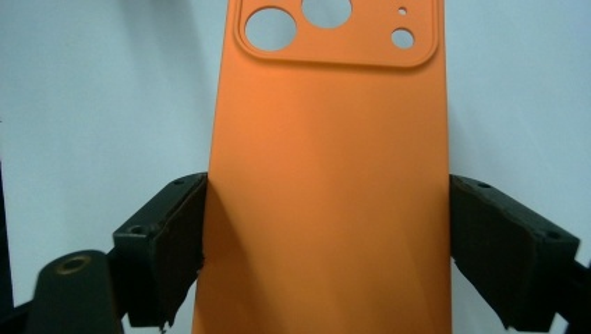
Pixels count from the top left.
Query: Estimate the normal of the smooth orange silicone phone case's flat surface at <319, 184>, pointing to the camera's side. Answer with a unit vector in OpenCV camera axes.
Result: [-0.02, -0.16, -0.99]
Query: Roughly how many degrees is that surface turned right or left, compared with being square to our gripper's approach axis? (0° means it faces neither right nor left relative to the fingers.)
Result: left by 2°
